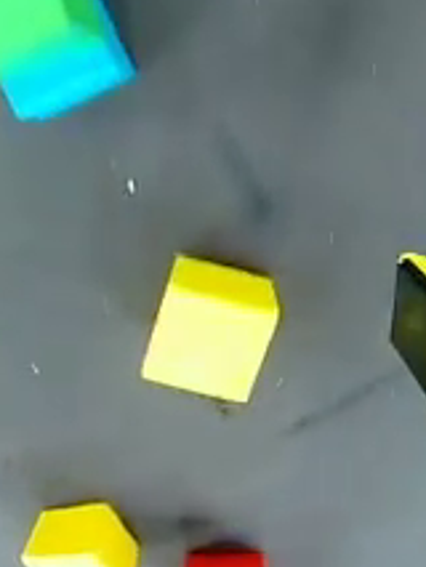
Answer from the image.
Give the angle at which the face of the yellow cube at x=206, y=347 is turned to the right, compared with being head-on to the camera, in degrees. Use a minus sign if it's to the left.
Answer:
0
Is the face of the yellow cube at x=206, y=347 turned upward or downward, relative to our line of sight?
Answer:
Down.
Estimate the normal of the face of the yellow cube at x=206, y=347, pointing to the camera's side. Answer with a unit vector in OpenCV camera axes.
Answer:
x=0.01, y=0.35, z=-0.94
